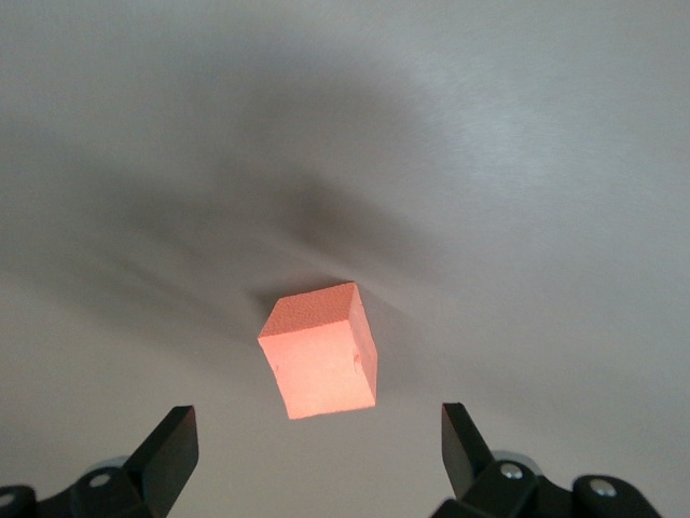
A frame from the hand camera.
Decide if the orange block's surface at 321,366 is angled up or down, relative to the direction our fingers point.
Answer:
down
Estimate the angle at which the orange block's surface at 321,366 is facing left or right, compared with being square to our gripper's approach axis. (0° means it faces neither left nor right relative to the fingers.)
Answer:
left by 5°
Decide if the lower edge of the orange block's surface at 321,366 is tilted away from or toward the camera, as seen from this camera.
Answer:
away
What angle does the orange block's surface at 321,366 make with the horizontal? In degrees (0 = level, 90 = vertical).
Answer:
4°
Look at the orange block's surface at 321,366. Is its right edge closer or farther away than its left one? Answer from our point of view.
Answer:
closer
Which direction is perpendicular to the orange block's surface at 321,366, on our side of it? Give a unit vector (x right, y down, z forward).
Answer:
x=-0.08, y=0.27, z=-0.96
